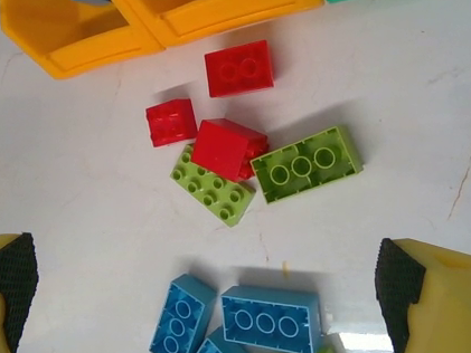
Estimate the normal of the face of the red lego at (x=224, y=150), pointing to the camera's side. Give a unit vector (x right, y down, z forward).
x=-0.45, y=0.13, z=-0.88
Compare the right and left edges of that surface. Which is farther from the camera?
left
